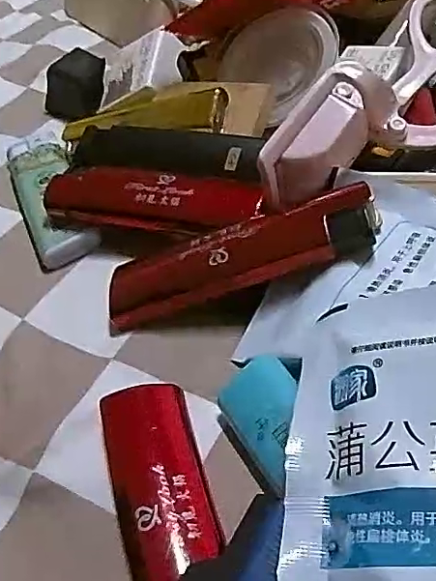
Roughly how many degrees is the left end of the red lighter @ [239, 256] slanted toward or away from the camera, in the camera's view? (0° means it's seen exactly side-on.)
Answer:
Away from the camera by 15 degrees
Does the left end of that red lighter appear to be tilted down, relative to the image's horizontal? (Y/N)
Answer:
Y
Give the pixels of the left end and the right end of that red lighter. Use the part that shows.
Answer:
[105, 306] and [376, 212]
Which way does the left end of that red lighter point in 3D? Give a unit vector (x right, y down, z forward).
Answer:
x=-0.91, y=0.30, z=0.29
